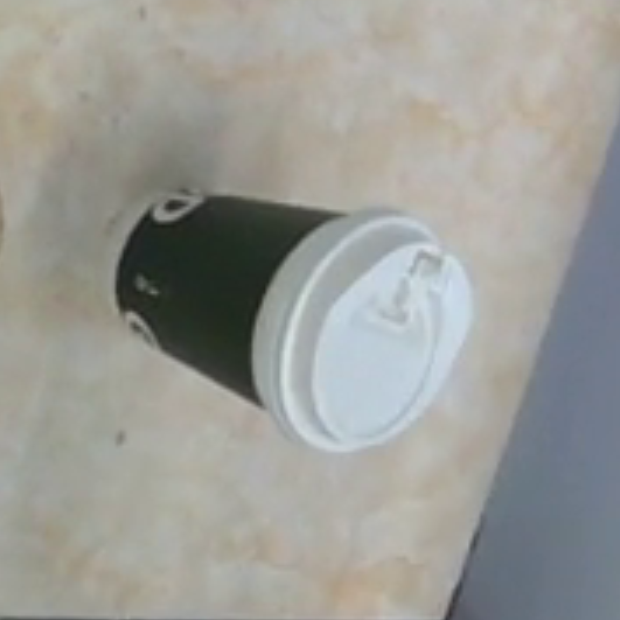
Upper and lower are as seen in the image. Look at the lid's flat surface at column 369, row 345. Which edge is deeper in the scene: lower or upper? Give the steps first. Normal (right, down, forward): x=0.71, y=0.35, z=-0.61
Result: the lower edge
